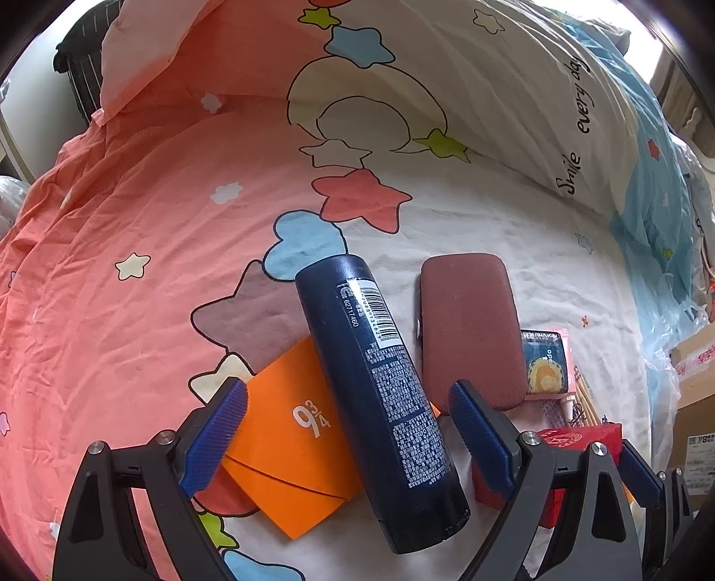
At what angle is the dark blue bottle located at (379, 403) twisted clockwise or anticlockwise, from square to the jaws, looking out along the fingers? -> 25 degrees anticlockwise
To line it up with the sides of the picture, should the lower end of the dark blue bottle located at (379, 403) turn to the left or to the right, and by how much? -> Turn it 21 degrees to the left
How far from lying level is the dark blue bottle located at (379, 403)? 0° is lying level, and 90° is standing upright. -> 0 degrees
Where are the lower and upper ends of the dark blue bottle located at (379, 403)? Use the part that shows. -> (436, 544) and (323, 257)
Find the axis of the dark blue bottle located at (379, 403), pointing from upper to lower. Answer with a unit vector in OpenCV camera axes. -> (0.36, 0.85, -0.40)
